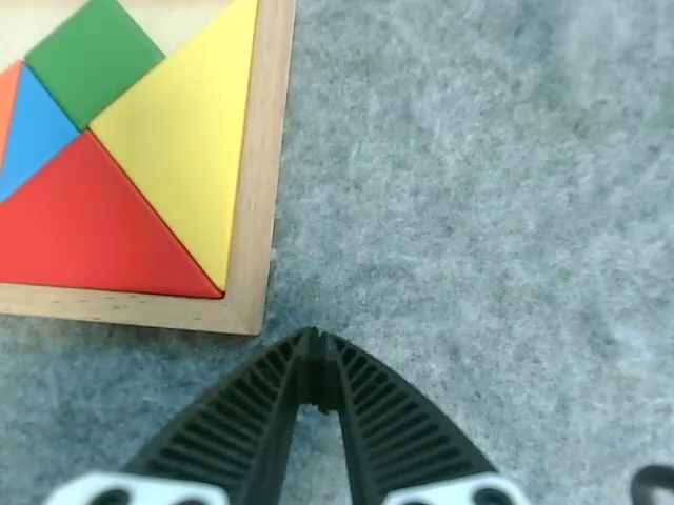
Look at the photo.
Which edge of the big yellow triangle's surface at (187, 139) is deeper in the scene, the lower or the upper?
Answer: Upper.
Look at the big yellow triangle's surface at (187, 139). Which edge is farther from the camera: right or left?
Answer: Left.
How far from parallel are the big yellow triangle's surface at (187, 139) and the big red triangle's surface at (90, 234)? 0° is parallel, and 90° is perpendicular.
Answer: 2 degrees.
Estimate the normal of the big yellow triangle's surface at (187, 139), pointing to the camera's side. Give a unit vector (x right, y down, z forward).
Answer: [-0.10, -0.15, -0.98]
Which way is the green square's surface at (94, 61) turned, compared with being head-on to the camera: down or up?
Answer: Up.
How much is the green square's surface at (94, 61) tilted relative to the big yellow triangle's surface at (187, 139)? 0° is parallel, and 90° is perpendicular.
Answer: 1 degree.
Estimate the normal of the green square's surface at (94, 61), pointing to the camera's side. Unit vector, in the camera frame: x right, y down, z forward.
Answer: [-0.10, -0.17, -0.98]
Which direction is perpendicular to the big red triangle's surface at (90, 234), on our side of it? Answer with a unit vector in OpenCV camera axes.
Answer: [-0.13, -0.14, -0.98]
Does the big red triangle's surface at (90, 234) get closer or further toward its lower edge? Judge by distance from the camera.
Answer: Closer.
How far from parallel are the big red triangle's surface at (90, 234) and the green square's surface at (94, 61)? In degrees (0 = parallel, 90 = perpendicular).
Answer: 2 degrees.
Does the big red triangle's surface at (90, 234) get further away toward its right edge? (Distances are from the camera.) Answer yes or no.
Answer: No.
